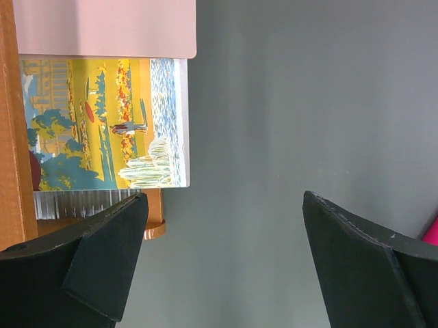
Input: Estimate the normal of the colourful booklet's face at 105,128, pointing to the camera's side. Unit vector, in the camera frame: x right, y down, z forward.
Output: x=-0.01, y=0.13, z=-0.99
